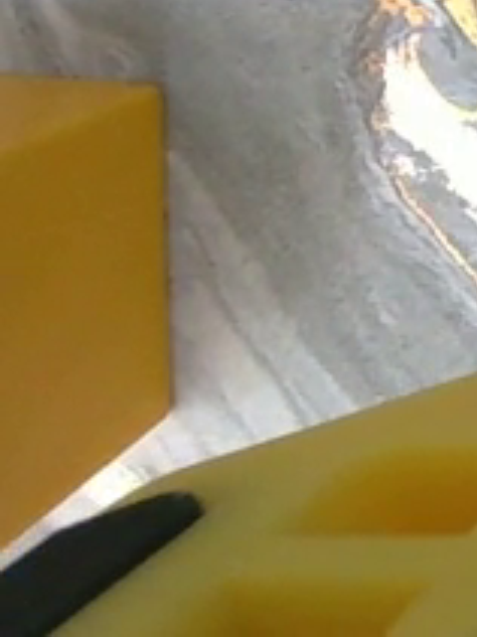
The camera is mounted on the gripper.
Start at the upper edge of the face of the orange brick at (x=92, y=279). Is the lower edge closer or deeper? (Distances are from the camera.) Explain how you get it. Normal (right, down, forward): x=0.82, y=0.16, z=-0.54
Result: Deeper.
